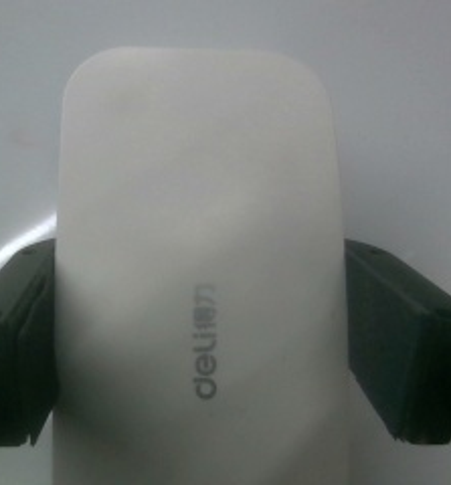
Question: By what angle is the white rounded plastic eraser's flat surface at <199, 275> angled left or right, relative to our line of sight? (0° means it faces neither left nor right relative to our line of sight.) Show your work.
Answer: Normal (right, down, forward): x=0.19, y=-0.18, z=-0.97
Result: right by 8°

